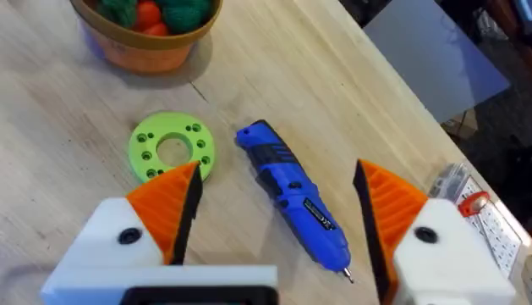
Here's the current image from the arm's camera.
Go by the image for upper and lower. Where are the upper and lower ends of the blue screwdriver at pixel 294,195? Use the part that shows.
250,123 and 343,273
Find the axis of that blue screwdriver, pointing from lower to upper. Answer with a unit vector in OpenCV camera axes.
(-0.52, -0.85, 0.08)
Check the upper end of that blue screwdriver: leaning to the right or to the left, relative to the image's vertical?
left
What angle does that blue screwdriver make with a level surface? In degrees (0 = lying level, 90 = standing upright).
4°
